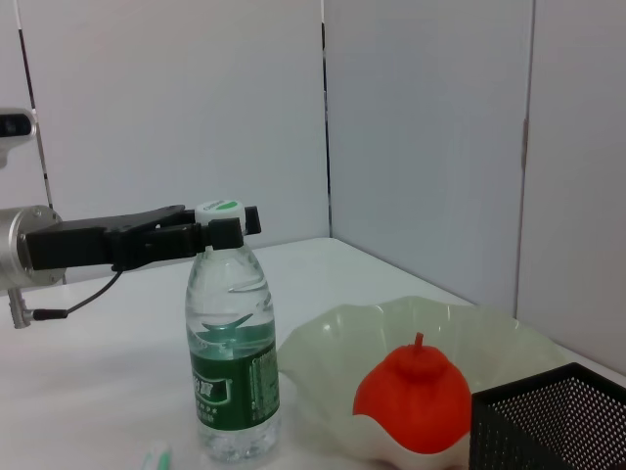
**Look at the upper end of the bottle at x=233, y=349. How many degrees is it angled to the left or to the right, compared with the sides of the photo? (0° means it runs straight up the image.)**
left by 4°

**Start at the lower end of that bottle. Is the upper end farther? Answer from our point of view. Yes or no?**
no

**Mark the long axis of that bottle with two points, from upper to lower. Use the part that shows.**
x=226, y=245 and x=240, y=461

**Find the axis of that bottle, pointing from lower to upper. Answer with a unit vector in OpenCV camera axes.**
[-0.05, -0.99, -0.14]

